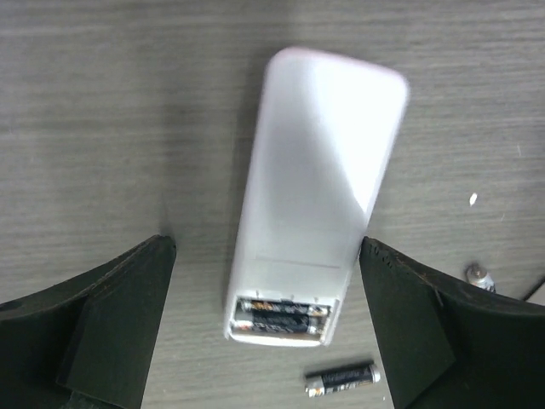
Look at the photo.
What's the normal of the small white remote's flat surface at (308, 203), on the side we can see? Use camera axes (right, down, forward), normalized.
[0.07, 0.34, -0.94]
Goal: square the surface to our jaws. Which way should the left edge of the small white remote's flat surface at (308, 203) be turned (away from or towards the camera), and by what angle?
Turn it 4° away from the camera
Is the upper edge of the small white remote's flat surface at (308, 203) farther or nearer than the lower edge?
Nearer
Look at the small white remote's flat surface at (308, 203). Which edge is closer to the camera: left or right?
Left
